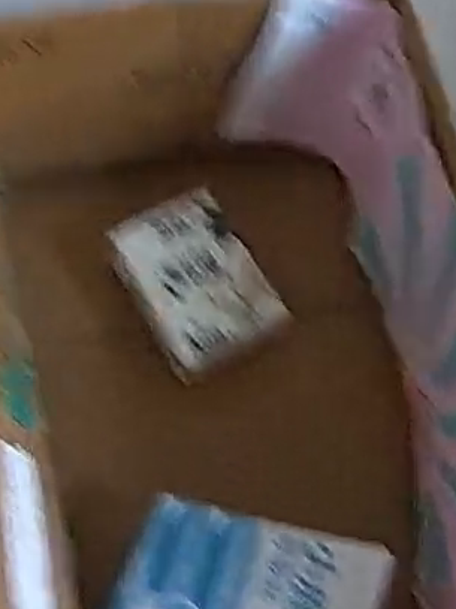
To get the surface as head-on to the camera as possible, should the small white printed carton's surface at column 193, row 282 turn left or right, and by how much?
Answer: turn it 6 degrees left
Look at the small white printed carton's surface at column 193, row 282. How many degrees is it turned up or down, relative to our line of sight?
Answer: 15 degrees up
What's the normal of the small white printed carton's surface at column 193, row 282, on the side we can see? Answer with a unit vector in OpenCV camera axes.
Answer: [0.13, -0.24, -0.96]
